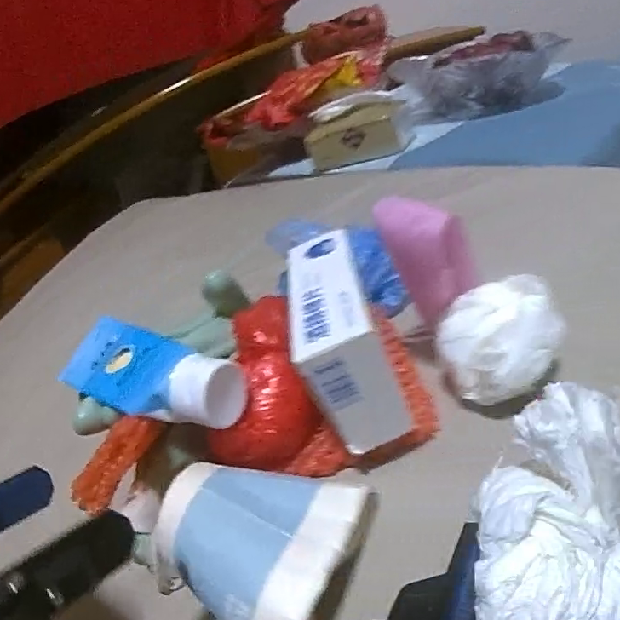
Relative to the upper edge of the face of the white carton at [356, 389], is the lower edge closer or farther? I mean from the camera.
Farther.
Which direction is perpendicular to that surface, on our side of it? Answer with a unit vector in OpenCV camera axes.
x=0.09, y=0.46, z=-0.88
